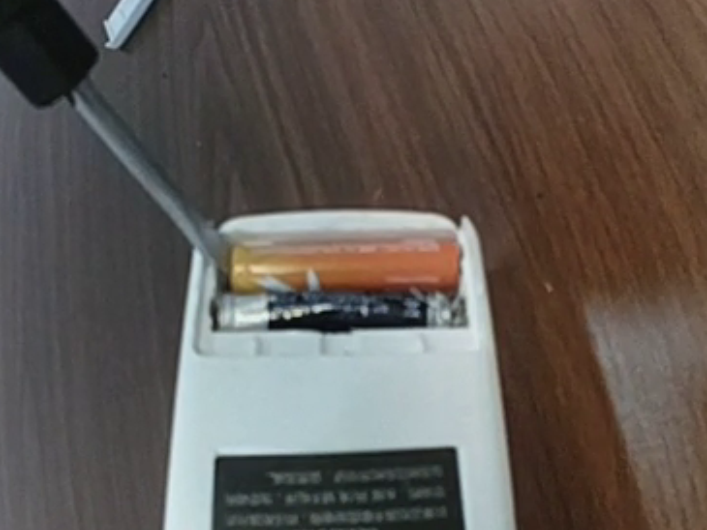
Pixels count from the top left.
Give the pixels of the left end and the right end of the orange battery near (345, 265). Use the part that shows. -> (231, 266) and (460, 264)
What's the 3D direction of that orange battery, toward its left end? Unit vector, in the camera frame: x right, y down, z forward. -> (-1.00, 0.01, -0.02)
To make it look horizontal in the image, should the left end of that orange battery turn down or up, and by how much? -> Turn it 1 degree up
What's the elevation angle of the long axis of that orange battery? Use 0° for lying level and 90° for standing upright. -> 40 degrees
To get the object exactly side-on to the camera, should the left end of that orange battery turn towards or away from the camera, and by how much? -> 0 degrees
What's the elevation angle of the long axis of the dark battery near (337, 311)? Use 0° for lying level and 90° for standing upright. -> 38 degrees
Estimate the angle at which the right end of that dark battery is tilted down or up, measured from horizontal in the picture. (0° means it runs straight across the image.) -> 0 degrees
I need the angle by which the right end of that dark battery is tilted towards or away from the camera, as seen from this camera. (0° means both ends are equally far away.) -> 2 degrees towards
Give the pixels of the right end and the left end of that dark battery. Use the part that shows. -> (460, 311) and (213, 312)
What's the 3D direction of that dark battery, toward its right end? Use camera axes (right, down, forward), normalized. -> (1.00, 0.00, -0.01)
